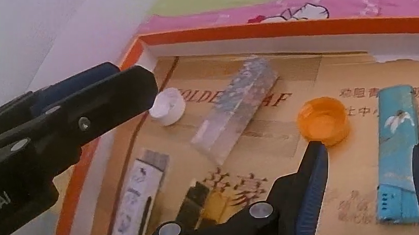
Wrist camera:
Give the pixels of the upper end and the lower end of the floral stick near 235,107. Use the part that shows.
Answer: 267,59 and 205,157
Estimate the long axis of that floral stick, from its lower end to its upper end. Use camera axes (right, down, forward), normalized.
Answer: (0.55, -0.81, 0.19)
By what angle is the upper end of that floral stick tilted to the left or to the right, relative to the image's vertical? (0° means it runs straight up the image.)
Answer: 32° to the right.
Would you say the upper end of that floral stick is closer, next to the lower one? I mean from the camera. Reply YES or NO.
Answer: NO
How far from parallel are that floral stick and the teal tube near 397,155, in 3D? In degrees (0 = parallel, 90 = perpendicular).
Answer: 17°.
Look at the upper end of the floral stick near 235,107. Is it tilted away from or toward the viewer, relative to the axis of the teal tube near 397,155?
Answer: Toward the viewer.
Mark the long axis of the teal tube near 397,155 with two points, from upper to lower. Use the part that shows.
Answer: 399,85 and 394,224
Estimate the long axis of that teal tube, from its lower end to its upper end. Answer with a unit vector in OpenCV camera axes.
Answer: (0.35, -0.85, 0.40)
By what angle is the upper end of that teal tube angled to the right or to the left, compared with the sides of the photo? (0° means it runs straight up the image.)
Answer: 2° to the right.
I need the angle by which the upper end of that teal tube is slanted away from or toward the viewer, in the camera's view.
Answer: 26° away from the viewer.
